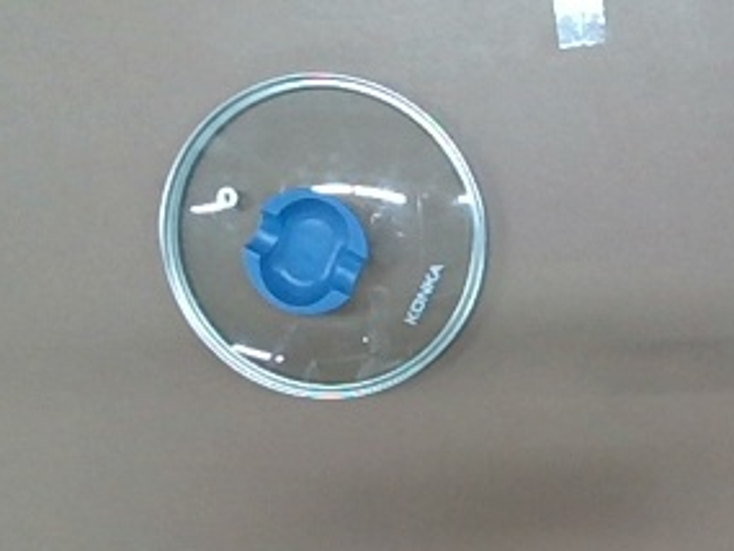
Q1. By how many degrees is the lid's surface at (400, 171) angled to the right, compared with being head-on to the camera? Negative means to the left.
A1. -7

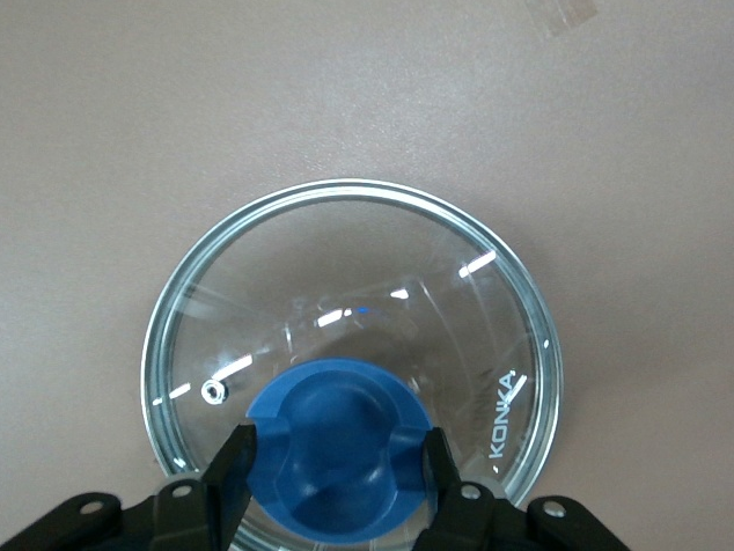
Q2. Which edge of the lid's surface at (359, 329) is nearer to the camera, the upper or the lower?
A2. the upper edge

